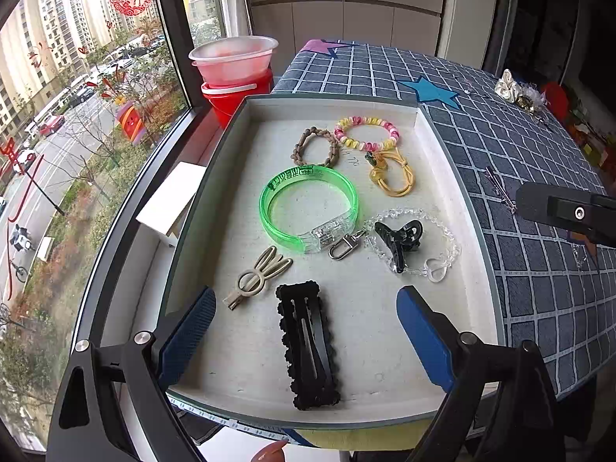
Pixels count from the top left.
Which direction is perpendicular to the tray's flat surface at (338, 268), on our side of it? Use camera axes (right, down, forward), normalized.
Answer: [-0.03, -0.52, -0.86]
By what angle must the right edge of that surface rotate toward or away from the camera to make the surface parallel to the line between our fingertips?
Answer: Turn it away from the camera by 3 deg
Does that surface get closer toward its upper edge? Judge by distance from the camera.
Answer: Nope
